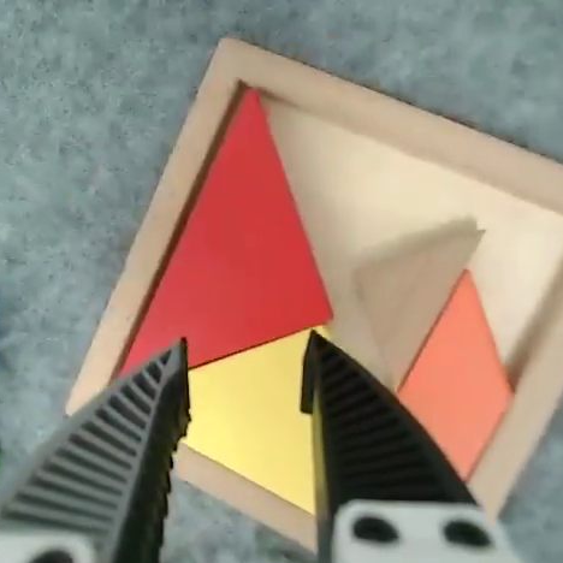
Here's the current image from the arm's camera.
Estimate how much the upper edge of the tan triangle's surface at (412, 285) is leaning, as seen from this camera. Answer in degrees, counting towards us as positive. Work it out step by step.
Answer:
Normal (right, down, forward): (-0.15, -0.03, -0.99)
Result: -1
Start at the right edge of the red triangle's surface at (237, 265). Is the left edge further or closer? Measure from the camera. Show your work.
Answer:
Normal (right, down, forward): (-0.14, -0.02, -0.99)
Result: Further.
